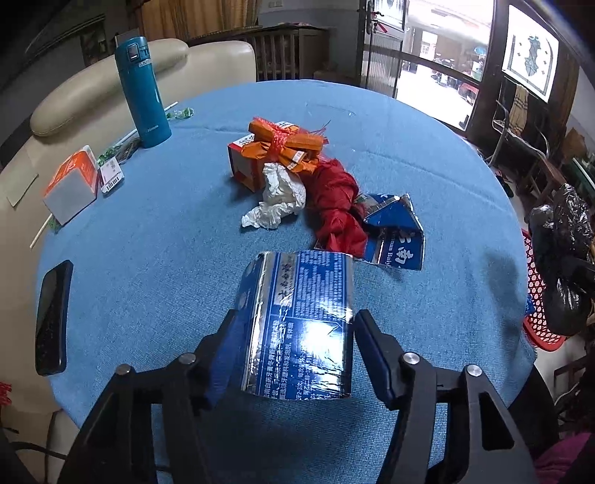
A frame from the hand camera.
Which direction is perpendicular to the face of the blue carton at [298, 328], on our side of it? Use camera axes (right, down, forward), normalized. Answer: [-0.01, -0.58, -0.81]
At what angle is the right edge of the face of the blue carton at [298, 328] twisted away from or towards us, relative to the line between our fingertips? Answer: towards by 1°
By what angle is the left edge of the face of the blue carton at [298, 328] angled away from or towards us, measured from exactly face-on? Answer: 0°
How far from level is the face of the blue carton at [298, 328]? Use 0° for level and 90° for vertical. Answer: 2°
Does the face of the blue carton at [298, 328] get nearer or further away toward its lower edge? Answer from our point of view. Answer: nearer
